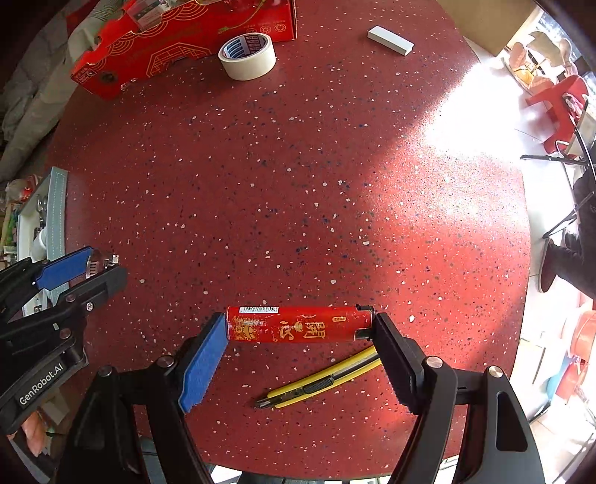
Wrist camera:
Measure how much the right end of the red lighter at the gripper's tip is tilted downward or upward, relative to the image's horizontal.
0°
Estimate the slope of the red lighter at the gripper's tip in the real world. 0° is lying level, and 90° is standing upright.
5°
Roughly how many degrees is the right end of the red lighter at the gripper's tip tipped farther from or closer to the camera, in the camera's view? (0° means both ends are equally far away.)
farther by 1°
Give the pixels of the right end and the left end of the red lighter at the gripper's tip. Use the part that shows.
(374,323) and (225,323)
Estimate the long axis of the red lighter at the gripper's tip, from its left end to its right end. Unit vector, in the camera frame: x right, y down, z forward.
[1.00, 0.01, 0.00]
